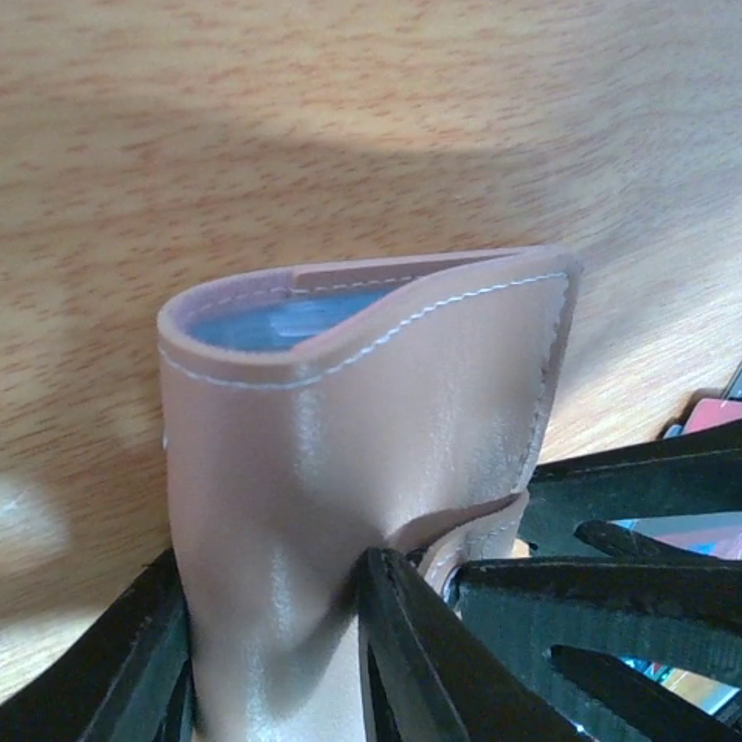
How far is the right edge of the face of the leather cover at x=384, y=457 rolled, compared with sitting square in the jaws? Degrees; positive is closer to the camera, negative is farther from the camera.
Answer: -39
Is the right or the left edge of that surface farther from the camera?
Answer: right
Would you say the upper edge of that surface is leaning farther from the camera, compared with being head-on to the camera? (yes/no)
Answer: no
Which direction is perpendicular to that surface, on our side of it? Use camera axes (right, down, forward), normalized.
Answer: [0.72, 0.32, -0.62]
